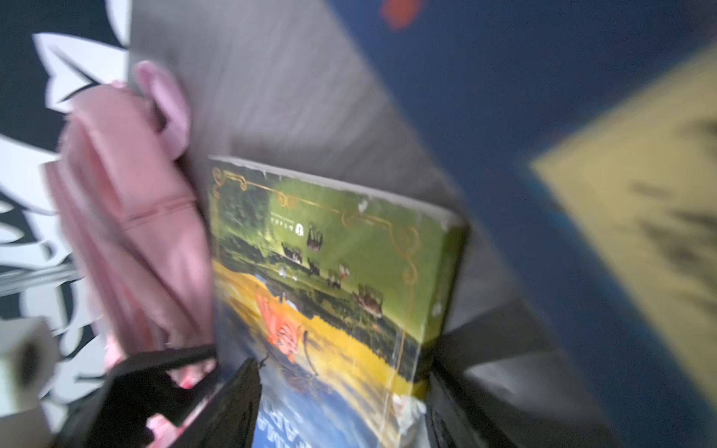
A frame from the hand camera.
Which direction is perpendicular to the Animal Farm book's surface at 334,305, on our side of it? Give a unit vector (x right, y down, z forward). (-0.59, 0.15, -0.79)
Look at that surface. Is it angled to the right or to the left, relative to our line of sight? left
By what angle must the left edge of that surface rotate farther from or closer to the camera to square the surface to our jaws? turn it closer to the camera by 40°
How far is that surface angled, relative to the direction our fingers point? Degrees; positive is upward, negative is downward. 15
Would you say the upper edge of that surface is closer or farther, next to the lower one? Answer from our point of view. closer
